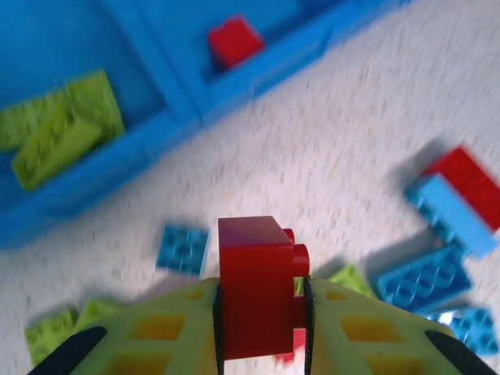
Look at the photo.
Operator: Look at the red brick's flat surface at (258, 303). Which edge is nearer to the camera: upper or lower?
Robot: The upper edge.
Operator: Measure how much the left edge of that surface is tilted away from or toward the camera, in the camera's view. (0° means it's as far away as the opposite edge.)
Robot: 7° toward the camera.
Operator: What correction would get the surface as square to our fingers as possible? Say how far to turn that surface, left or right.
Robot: Turn it 9° left.
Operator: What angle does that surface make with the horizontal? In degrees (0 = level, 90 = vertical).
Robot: 17°.
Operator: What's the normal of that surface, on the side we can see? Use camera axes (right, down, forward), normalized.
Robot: [0.09, 0.12, -0.99]
